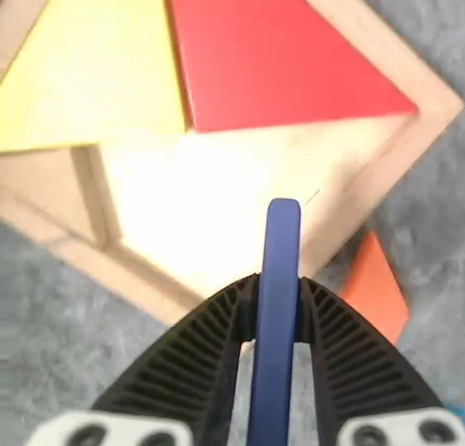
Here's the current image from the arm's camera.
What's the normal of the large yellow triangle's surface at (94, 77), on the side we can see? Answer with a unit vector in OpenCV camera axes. x=-0.13, y=0.27, z=-0.95
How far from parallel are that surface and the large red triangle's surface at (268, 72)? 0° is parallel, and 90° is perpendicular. 1°
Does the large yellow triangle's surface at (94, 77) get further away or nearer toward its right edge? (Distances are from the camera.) nearer
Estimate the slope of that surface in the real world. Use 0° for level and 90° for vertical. 3°
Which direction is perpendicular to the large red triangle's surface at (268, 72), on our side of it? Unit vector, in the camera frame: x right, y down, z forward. x=-0.12, y=0.29, z=-0.95
